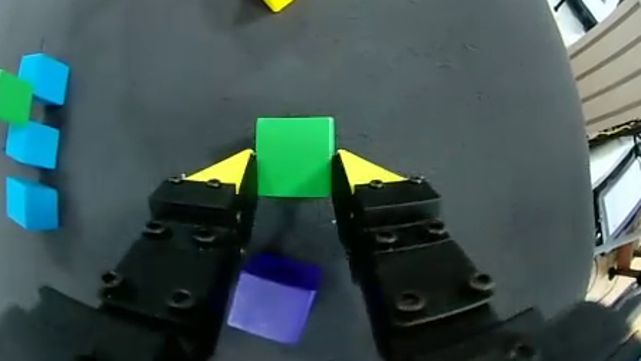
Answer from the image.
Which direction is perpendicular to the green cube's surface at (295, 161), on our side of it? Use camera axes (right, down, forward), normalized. (-0.02, 0.07, -1.00)
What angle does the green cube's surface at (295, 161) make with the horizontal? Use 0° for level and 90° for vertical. 4°
